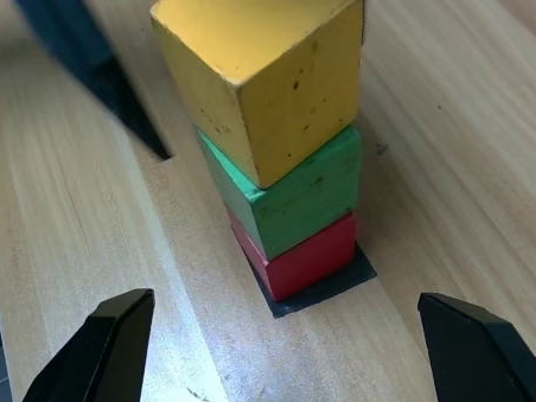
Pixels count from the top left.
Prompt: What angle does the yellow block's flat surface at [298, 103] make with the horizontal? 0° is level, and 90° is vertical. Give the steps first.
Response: Normal (right, down, forward): (0.58, 0.61, -0.55)
Up: (-0.15, -0.56, -0.81)
Result: 89°

